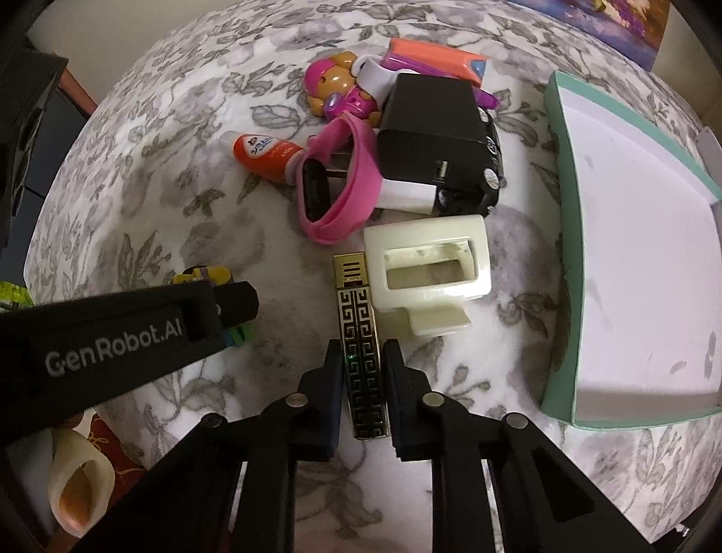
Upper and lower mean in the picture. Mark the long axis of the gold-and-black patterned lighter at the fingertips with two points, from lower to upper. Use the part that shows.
x=371, y=439 and x=349, y=253

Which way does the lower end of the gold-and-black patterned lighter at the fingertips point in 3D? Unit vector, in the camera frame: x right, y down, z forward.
(0.11, 0.96, -0.24)

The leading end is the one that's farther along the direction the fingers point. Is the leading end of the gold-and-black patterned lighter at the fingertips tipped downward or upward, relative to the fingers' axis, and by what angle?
Upward by 61°

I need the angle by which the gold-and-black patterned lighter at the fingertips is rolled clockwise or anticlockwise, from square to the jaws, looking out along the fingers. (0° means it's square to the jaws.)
Anticlockwise by 7°

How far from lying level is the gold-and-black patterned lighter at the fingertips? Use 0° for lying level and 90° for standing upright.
1°

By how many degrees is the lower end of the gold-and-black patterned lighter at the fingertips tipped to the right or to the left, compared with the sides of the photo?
To the right by 7°

